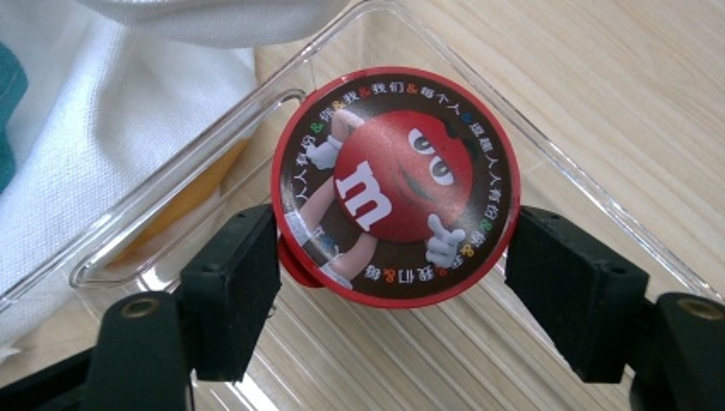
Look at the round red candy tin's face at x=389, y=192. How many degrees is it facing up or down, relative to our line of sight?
10° up
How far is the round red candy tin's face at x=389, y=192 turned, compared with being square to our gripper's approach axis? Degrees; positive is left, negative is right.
1
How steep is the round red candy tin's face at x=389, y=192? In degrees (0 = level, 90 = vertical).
6°
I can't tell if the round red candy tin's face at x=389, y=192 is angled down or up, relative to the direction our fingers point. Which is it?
up
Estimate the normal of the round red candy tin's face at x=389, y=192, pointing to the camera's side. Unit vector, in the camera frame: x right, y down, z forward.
(-0.01, -0.13, -0.99)
